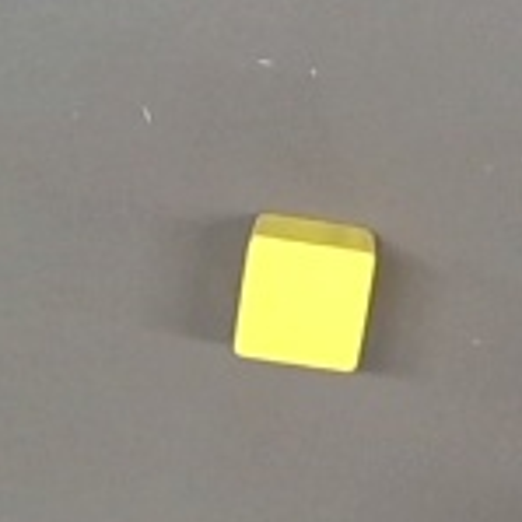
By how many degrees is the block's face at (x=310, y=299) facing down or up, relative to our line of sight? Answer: 13 deg down
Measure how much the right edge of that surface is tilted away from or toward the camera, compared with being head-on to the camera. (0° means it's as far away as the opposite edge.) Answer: 3 deg toward
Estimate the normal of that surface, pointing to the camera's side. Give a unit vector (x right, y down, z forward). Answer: (-0.09, 0.20, -0.98)
